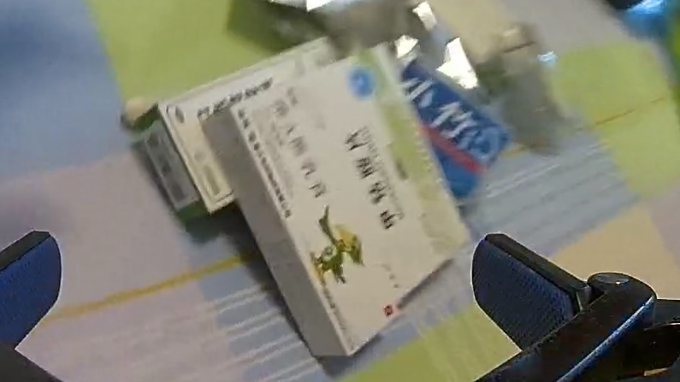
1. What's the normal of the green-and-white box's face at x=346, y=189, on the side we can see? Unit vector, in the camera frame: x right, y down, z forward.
(0.64, -0.18, -0.75)
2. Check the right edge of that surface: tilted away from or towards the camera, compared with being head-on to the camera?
Away
